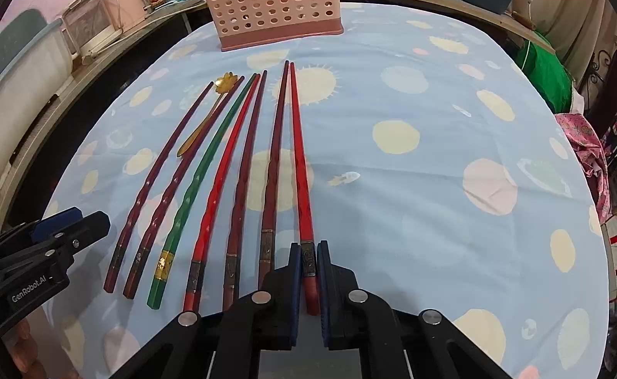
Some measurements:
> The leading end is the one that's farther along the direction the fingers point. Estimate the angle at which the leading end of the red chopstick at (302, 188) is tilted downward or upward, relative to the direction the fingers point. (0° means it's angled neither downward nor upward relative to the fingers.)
41° up
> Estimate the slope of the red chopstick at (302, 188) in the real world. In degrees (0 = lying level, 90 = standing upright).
2°
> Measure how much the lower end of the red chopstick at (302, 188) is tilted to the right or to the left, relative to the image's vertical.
5° right
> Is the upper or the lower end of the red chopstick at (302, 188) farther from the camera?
Upper
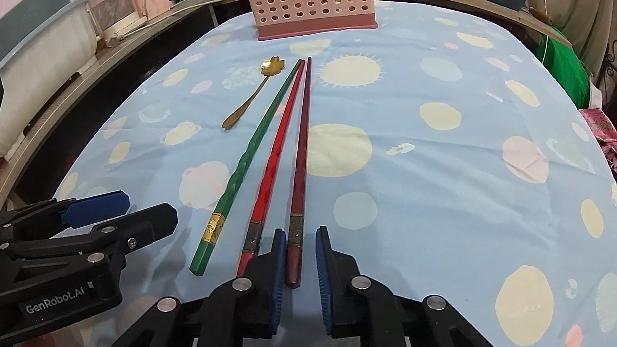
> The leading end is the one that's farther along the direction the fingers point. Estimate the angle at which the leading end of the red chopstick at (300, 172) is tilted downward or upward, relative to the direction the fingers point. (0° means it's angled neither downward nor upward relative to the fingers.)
37° up
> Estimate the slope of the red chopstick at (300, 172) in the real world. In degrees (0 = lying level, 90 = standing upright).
1°
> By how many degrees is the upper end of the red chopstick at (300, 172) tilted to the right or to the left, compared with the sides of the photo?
4° right
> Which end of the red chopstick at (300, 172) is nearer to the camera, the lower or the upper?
Lower
